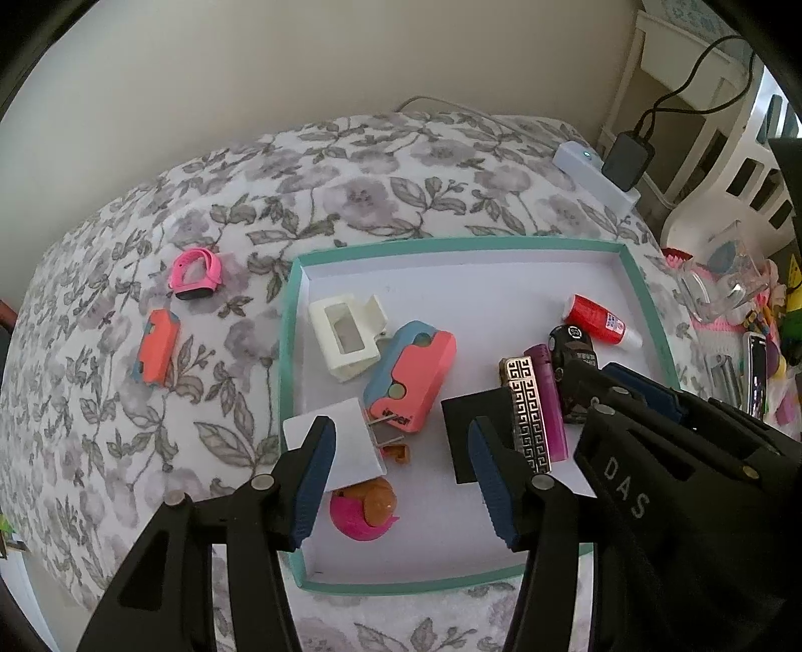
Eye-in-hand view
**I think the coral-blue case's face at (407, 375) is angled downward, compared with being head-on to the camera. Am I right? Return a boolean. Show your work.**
Normal (right, down, forward): x=-0.10, y=-0.48, z=-0.87
Result: false

